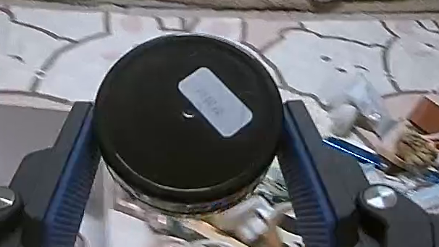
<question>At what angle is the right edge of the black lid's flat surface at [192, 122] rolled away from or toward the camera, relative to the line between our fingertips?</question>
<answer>0 degrees</answer>
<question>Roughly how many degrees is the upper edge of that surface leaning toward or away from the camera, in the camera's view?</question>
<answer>24 degrees away</answer>
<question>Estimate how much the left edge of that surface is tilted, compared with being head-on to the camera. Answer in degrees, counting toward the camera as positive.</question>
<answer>2</answer>
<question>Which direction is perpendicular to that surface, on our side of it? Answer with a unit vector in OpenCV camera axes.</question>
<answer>x=0.08, y=-0.40, z=-0.91</answer>
